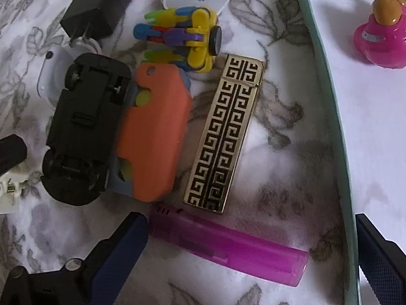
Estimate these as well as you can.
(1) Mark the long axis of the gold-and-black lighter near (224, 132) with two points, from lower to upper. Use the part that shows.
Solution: (202, 209) and (247, 56)
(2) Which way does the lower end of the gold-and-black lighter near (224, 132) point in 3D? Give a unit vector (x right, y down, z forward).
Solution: [-0.29, 0.95, -0.10]
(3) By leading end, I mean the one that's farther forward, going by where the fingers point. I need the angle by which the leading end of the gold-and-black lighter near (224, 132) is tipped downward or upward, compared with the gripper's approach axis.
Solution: 64 degrees up
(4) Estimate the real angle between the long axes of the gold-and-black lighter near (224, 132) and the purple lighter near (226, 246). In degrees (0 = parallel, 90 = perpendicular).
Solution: 86 degrees
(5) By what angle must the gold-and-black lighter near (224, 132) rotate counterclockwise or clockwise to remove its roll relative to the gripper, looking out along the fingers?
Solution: Turn it 17 degrees CCW
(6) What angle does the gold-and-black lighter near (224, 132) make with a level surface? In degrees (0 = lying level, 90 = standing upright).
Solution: 0 degrees
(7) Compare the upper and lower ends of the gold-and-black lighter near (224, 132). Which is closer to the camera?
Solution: Lower
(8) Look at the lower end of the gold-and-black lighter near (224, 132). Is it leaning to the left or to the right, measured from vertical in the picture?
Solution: Left
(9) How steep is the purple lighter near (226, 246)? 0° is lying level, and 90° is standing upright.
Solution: 3 degrees
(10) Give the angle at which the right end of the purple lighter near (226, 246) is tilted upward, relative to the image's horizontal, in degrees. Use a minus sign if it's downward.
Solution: -21
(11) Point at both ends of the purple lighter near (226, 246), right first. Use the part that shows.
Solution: (305, 271) and (150, 213)
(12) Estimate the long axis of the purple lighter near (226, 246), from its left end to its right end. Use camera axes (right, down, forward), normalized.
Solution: [0.90, 0.32, -0.30]
